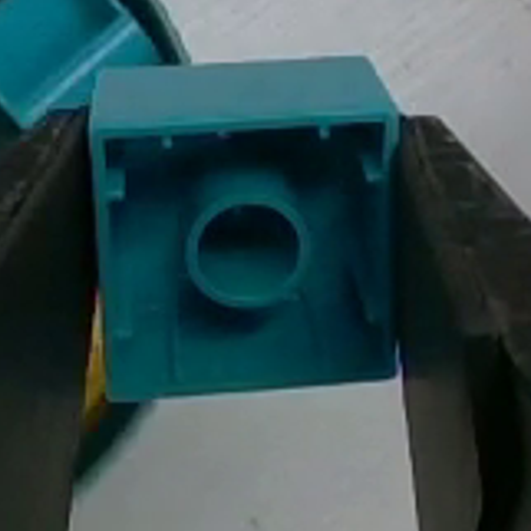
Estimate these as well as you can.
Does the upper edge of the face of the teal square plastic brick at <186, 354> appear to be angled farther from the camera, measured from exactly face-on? no
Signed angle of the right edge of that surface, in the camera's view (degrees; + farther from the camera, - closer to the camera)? 1
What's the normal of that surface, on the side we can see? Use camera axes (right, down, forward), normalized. x=0.07, y=0.11, z=-0.99
